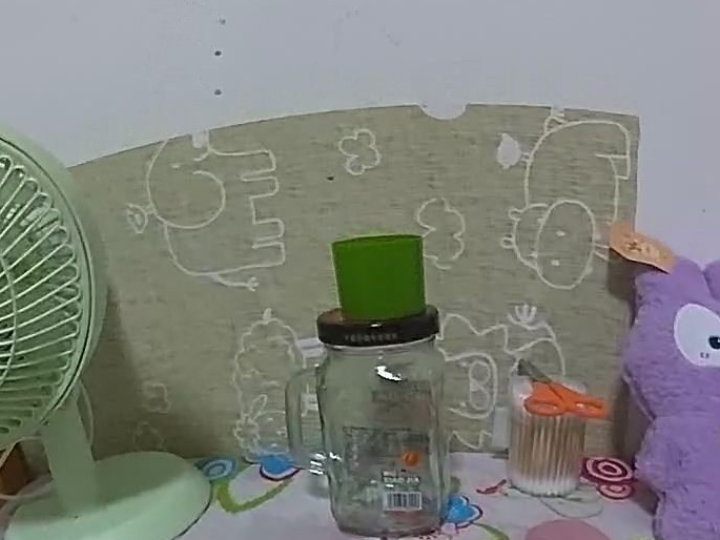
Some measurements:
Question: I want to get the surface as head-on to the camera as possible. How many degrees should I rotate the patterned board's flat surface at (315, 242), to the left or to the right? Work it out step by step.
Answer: Normal (right, down, forward): [-0.15, 0.12, -0.98]
Result: turn it right by 12 degrees

